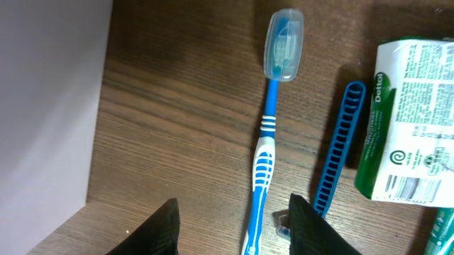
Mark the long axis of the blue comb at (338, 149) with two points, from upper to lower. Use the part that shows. (359, 81) and (317, 215)
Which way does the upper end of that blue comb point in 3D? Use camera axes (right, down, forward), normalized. x=0.18, y=-0.96, z=-0.23
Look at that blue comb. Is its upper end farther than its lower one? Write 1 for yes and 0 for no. 0
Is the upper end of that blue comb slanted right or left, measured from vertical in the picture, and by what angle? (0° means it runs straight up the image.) 17 degrees right
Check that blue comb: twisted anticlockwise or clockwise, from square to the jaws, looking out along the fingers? Clockwise
